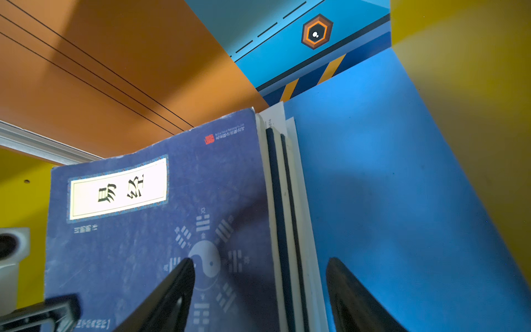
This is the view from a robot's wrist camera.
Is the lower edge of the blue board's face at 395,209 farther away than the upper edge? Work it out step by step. Normal (right, down, forward): [-0.54, -0.37, -0.76]
Result: No.
